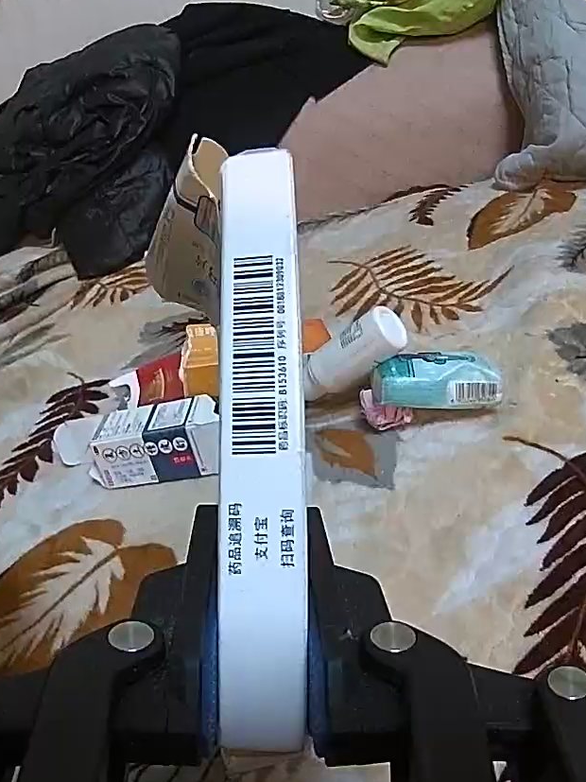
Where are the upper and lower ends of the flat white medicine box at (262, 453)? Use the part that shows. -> (260, 148) and (261, 756)
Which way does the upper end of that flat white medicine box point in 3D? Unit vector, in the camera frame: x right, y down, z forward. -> x=-0.02, y=-0.95, z=0.30
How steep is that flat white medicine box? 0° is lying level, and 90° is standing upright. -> 37 degrees
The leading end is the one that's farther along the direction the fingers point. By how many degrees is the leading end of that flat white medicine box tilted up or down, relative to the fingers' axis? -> 56 degrees up
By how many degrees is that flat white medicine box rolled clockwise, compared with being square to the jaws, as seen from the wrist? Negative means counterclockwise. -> 0
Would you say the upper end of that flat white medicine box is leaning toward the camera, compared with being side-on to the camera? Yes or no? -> no
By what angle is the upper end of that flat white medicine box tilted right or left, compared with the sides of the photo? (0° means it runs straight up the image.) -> 0 degrees
